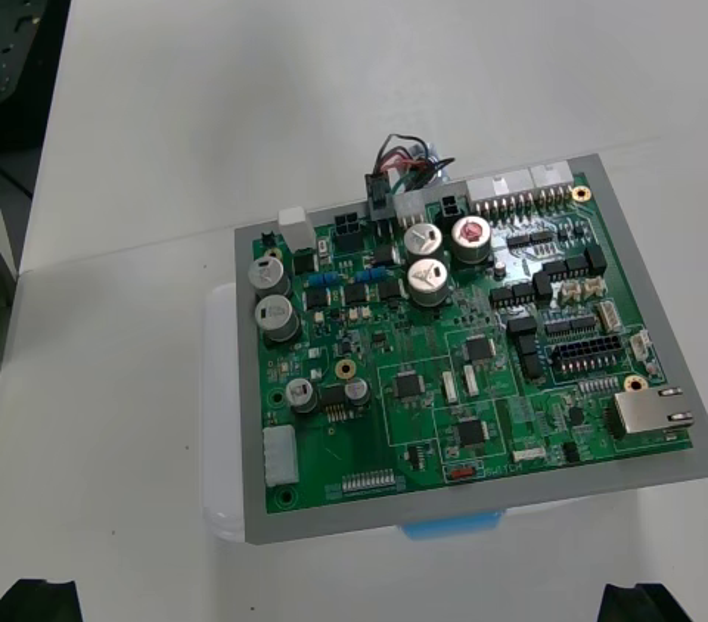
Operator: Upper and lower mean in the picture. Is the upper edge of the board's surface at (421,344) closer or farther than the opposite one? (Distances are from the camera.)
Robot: farther
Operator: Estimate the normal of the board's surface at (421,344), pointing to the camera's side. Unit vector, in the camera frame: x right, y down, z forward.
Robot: [-0.18, -0.44, -0.88]
